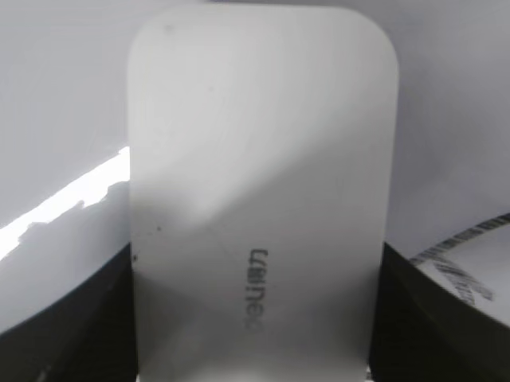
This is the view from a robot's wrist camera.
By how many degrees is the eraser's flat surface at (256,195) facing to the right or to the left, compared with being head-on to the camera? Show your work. Normal (right, down, forward): (0.03, 0.22, -0.98)
Result: Right by 2°.
